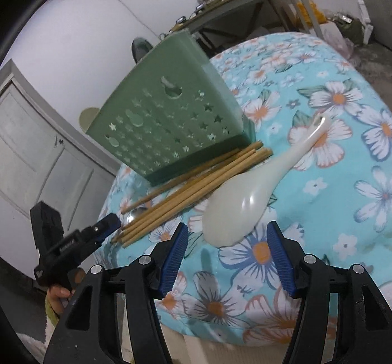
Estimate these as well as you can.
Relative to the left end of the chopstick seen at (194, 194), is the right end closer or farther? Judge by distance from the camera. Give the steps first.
Ends: right (268, 146); left (121, 244)
Axis, left to right (right, down, forward): [0.77, -0.52, -0.37]
Result: Closer
